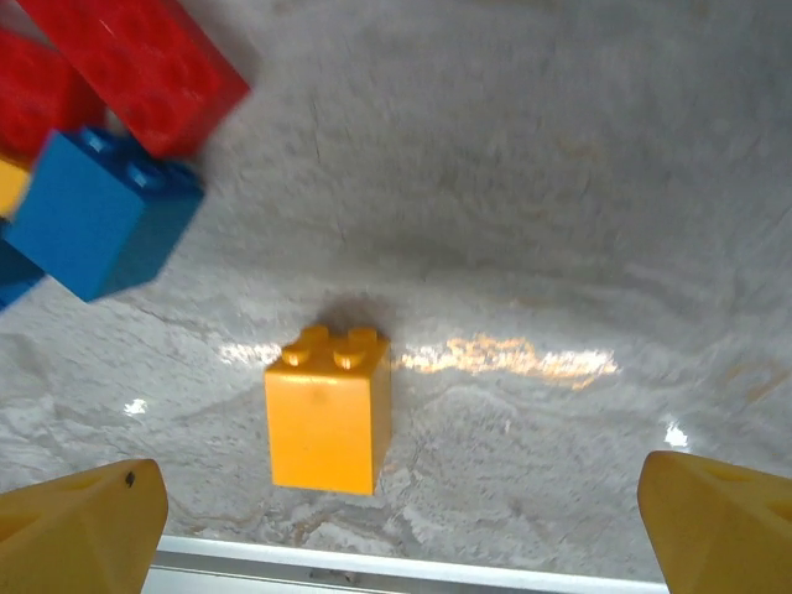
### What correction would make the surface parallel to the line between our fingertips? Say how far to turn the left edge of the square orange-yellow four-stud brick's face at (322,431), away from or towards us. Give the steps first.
Normal (right, down, forward): x=-0.14, y=0.24, z=-0.96
Line between the fingertips: x=1.00, y=-0.02, z=-0.01
Result: Turn it towards us by 8°

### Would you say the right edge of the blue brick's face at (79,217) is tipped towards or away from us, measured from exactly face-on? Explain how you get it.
Normal (right, down, forward): x=-0.16, y=0.25, z=-0.96
Result: Towards us

